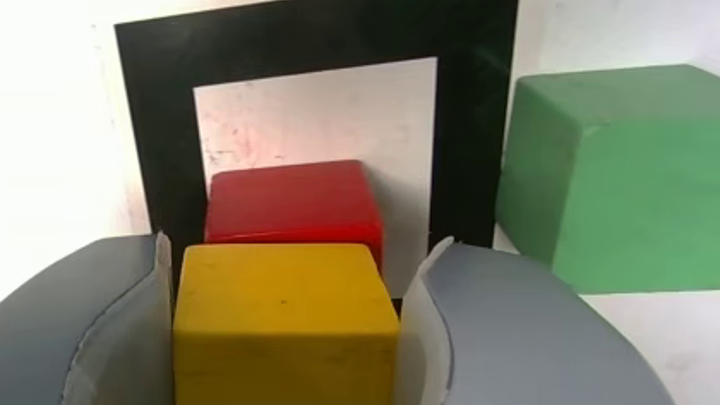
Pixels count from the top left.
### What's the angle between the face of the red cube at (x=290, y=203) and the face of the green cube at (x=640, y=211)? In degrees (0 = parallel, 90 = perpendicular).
88 deg

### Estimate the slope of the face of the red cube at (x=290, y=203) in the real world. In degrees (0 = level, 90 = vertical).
89 deg

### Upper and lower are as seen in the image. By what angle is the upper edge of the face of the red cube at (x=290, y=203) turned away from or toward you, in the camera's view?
65 deg away

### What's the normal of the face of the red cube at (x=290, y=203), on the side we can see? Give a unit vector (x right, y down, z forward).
x=-0.01, y=-0.91, z=-0.42

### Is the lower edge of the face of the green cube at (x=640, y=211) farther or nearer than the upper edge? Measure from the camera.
Farther

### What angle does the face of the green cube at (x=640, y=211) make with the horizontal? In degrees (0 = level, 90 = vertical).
2 deg

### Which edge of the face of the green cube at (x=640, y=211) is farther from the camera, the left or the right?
Right

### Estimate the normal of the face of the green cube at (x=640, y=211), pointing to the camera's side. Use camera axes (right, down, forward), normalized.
x=0.12, y=0.38, z=-0.92

